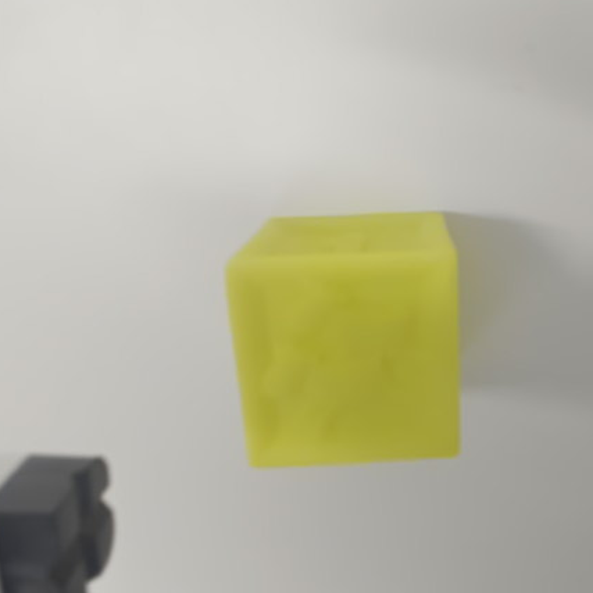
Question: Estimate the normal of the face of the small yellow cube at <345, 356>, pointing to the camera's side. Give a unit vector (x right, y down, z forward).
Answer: (-0.12, 0.26, -0.96)

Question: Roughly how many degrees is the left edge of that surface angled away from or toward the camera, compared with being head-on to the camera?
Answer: Away from the camera by 4 degrees

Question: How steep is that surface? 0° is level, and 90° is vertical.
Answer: 3 degrees

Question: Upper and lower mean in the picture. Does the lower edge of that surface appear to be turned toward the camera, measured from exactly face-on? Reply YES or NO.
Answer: NO

